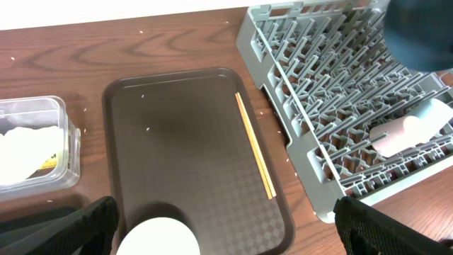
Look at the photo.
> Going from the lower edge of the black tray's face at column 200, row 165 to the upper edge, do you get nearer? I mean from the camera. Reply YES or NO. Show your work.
Normal (right, down, forward): [0.19, -0.41, -0.89]
Result: NO
